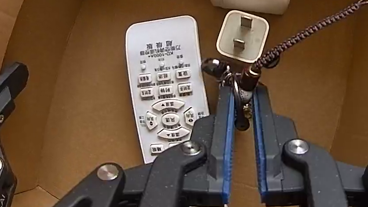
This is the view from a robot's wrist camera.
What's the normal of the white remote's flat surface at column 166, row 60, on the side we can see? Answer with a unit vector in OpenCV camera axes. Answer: (-0.20, 0.13, -0.97)
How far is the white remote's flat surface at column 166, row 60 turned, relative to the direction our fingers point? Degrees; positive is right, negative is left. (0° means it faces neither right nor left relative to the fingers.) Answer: 1
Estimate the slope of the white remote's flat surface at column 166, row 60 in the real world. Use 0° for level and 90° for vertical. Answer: 5 degrees
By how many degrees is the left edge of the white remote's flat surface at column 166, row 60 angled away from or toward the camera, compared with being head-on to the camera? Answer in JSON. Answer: {"direction": "away", "degrees": 15}
